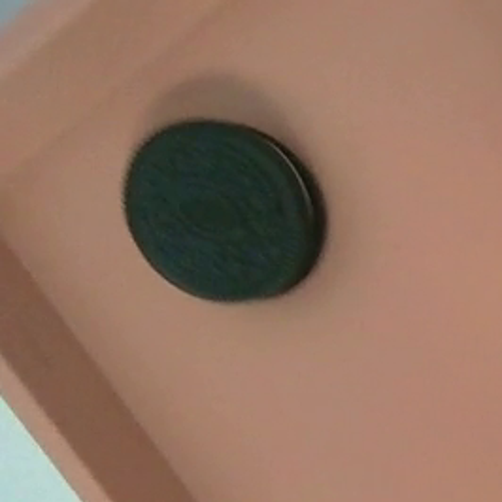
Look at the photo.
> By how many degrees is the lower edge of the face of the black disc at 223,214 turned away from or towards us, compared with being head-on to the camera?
2° away
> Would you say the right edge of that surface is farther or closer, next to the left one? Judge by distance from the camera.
closer
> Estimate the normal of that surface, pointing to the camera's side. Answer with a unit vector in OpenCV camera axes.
(-0.55, 0.07, -0.83)
